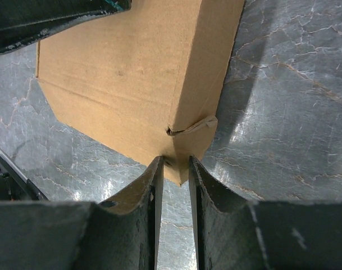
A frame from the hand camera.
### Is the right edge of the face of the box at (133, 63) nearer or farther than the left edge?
Nearer.

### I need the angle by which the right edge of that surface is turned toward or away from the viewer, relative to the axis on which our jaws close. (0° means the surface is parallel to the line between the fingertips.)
37° toward.

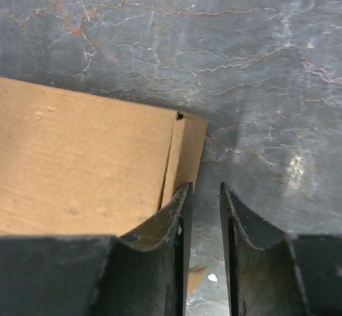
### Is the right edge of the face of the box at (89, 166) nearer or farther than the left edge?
Nearer.

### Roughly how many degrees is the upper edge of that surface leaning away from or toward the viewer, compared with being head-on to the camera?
7° toward.

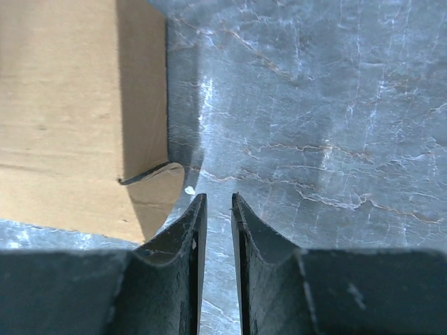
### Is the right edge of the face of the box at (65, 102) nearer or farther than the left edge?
Nearer.

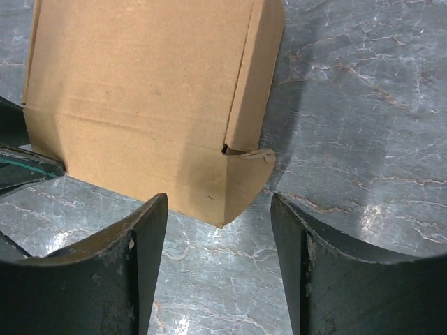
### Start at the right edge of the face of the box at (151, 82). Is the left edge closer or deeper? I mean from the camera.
Deeper.

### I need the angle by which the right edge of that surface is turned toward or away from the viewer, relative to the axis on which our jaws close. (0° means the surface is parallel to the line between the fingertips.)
24° toward.

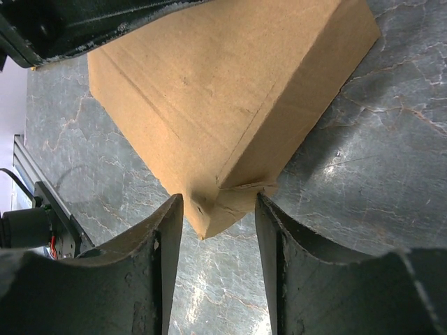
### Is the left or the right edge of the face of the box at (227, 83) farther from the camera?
Left.

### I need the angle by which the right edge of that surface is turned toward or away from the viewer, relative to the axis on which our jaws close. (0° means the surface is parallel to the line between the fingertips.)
42° toward.

